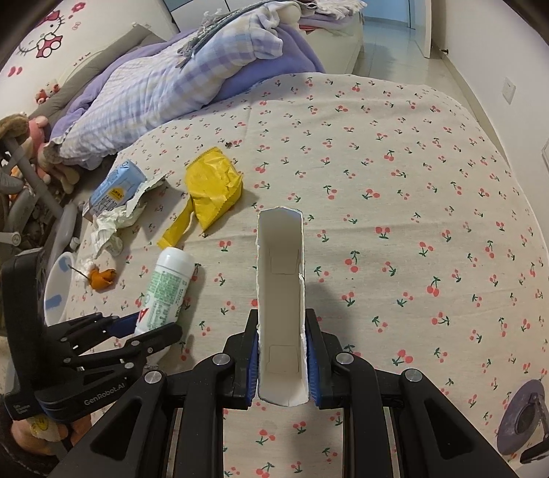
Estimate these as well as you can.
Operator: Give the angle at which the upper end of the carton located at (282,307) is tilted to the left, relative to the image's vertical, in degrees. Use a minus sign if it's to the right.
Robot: 0
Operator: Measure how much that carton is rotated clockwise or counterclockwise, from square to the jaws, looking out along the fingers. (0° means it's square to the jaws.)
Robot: 1° CCW
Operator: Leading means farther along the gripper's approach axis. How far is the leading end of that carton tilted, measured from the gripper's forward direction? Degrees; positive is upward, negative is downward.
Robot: 57
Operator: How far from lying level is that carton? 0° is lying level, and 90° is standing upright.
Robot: 4°
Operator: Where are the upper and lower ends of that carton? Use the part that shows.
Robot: (281,207) and (283,406)
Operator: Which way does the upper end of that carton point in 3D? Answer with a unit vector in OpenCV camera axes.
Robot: (0.01, -0.92, 0.40)
